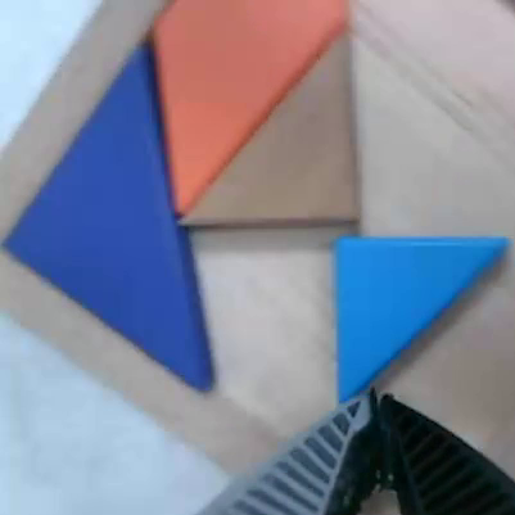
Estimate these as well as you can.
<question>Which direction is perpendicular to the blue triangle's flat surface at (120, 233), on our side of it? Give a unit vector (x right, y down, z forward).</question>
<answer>[-0.32, 0.06, -0.94]</answer>
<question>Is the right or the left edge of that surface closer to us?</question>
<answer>The right edge.</answer>
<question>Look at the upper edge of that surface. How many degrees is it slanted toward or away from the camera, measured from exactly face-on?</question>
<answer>Toward the camera by 2 deg.</answer>
